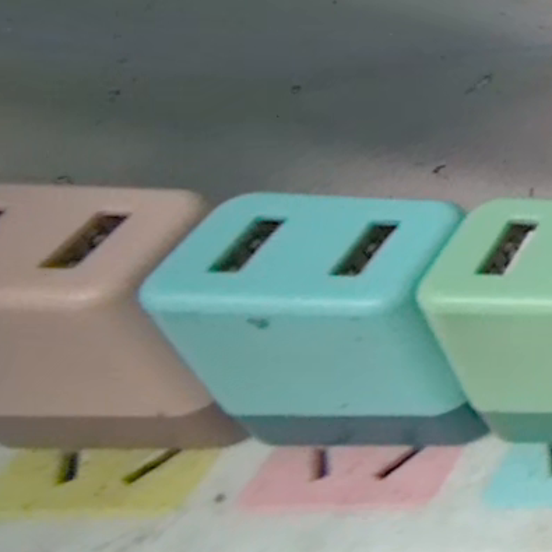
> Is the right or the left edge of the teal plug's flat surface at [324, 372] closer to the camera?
Right.
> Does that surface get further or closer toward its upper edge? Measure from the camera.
Closer.
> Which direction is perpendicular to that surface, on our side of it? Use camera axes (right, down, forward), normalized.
x=-0.44, y=0.74, z=-0.51
